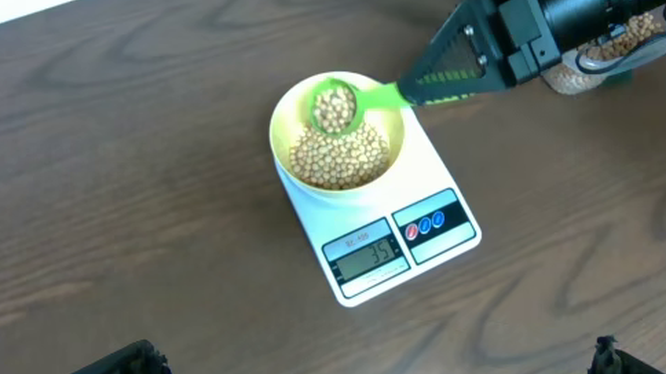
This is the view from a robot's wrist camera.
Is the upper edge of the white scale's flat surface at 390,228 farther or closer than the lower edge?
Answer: farther
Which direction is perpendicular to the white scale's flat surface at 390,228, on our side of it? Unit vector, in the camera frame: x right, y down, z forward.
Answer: (0.00, -0.33, -0.95)
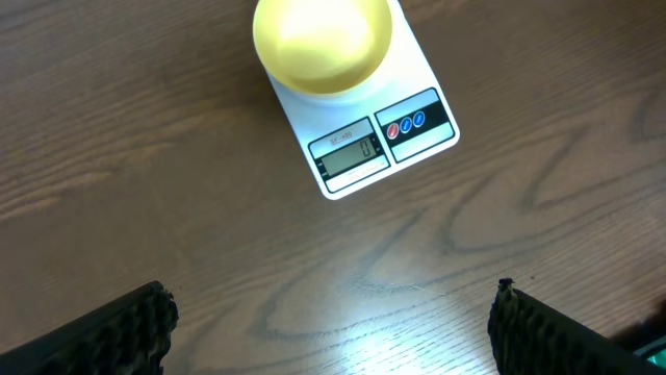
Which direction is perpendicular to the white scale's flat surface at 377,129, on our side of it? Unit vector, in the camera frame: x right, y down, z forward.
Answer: (0.02, 0.01, -1.00)
